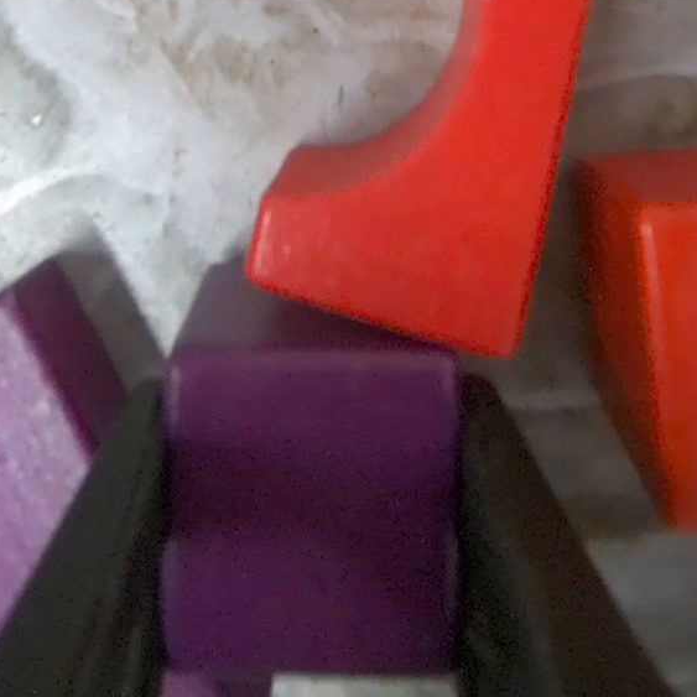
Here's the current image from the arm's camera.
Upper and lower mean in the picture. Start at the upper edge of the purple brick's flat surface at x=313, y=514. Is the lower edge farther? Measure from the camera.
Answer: Yes
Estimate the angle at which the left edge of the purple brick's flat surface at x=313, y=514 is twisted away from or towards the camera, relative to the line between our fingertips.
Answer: Away from the camera by 4 degrees
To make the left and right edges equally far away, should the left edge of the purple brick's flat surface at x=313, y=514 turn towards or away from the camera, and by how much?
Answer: Turn it towards the camera by 5 degrees
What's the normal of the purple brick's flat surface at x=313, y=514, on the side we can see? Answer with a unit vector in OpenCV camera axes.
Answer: [-0.04, 0.34, -0.94]
